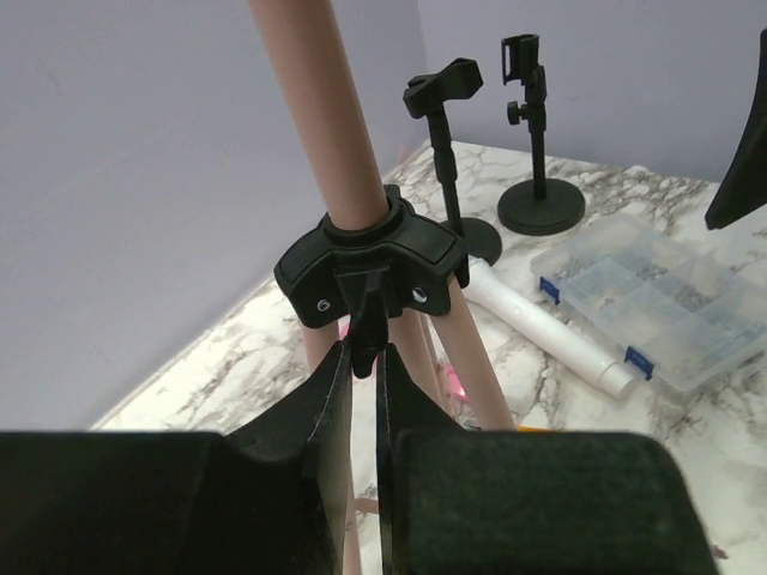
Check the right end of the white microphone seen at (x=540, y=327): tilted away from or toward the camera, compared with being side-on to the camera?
toward
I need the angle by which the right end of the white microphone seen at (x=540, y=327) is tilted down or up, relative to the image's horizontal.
down by 36°
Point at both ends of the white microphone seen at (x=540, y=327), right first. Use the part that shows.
(x=628, y=391) and (x=460, y=269)
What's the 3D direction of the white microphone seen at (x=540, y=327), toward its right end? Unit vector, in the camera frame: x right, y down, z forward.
(0.57, 0.51, -0.64)
